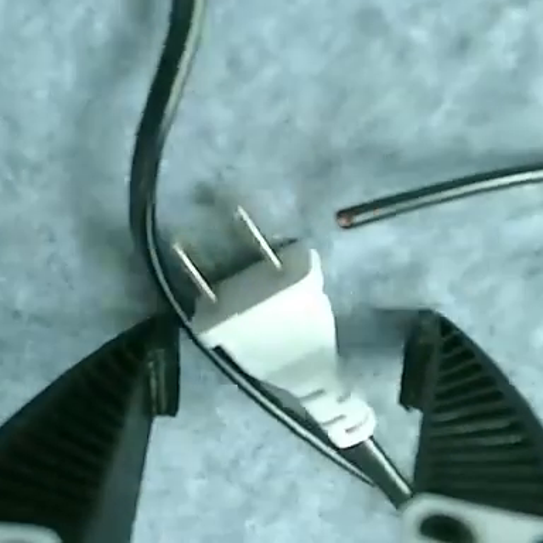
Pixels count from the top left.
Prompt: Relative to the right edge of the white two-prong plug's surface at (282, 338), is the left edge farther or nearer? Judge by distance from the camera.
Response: nearer

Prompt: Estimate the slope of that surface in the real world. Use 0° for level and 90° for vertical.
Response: 6 deg

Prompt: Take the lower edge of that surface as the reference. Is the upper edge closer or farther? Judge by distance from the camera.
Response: closer

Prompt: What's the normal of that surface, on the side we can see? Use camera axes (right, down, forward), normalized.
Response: x=0.17, y=0.57, z=-0.81

